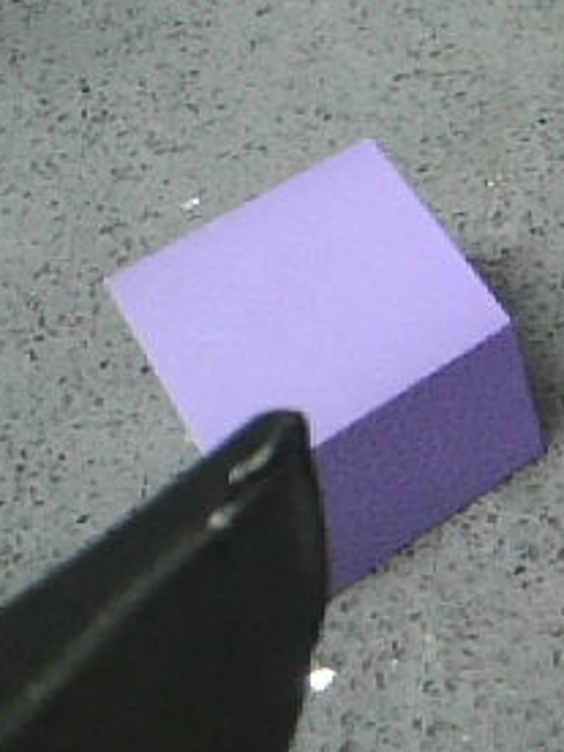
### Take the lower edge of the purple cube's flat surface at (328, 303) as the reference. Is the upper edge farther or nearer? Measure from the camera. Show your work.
Normal (right, down, forward): (-0.26, -0.46, -0.85)
Result: Farther

